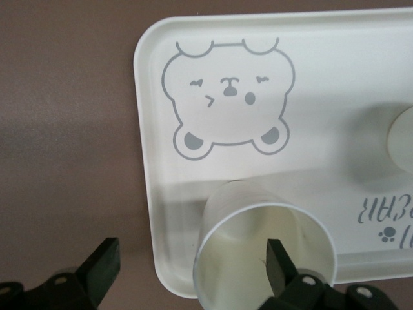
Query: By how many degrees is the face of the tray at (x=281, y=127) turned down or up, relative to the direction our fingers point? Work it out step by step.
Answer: Normal (right, down, forward): x=0.06, y=0.15, z=-0.99
Fingers: x=0.01, y=-0.08, z=1.00
Result: 5 degrees down
